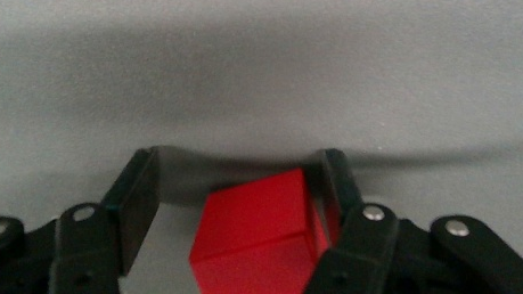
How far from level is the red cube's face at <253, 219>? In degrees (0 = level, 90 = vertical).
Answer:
86 degrees
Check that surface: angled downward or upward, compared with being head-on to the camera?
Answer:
up
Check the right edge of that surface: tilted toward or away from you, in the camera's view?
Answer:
toward
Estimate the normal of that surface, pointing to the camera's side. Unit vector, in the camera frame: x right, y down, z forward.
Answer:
[-0.27, -0.87, -0.42]
